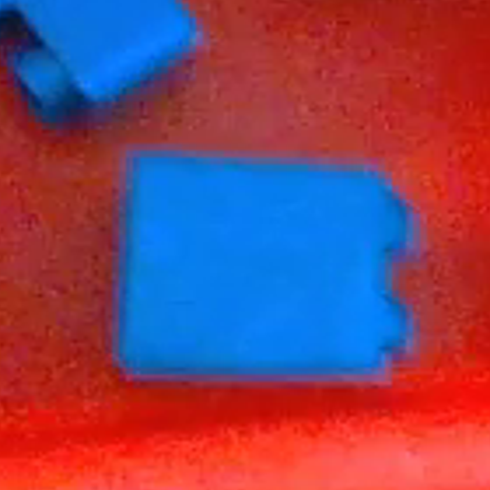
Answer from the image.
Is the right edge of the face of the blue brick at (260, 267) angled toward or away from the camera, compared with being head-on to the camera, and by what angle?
4 degrees away
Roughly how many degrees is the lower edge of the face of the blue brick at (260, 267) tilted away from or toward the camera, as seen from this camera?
5 degrees toward
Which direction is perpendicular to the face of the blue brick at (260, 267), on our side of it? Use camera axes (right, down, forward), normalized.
(0.05, -0.10, -0.99)
